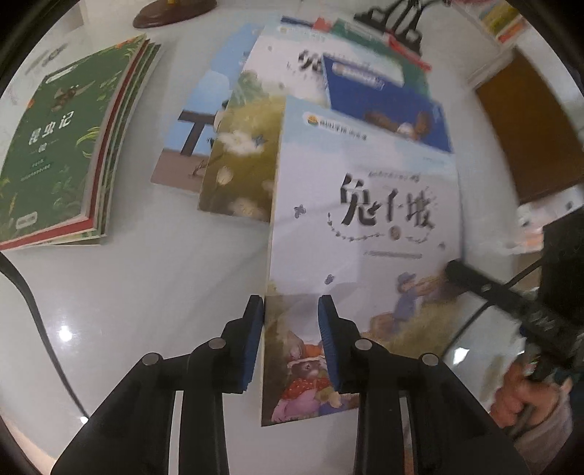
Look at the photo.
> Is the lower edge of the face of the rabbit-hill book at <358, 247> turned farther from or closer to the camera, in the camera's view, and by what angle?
closer by 1 degree
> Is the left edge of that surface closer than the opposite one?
yep
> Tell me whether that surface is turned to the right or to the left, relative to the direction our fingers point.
right
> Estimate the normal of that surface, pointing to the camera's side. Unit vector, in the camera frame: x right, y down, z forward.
(0.25, -0.05, -0.97)
